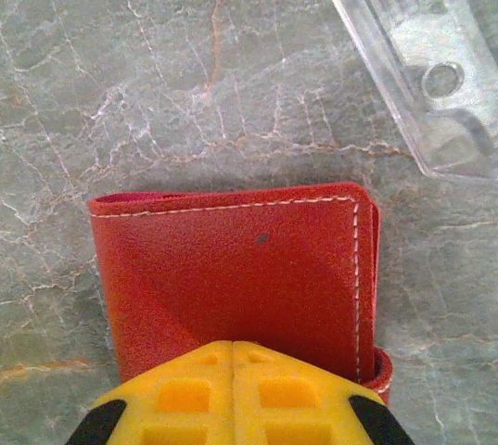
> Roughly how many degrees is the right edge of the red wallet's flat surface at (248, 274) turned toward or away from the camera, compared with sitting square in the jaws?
Toward by 12 degrees.
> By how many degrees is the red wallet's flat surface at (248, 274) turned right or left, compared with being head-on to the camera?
Left by 10 degrees.
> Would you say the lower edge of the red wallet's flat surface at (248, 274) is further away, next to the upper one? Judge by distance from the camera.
Yep.
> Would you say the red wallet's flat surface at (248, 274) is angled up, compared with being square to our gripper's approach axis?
Yep.
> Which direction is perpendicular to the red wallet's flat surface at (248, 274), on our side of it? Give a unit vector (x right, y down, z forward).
x=-0.16, y=0.24, z=-0.96
